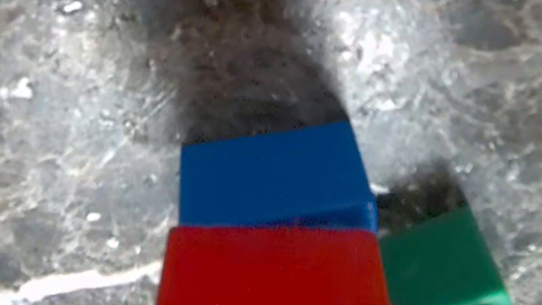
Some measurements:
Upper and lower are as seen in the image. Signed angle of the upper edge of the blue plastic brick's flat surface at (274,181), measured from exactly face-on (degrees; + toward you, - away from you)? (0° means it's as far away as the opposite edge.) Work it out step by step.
Normal (right, down, forward): (-0.10, -0.67, -0.74)
Result: -40
